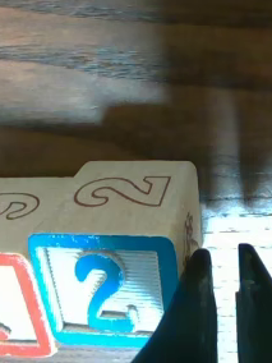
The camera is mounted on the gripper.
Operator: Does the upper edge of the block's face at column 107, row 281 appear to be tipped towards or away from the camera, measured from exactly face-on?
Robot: Towards
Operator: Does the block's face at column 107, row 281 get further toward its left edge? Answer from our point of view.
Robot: Yep
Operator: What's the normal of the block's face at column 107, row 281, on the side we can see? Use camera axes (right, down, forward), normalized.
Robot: [-0.27, 0.47, -0.84]
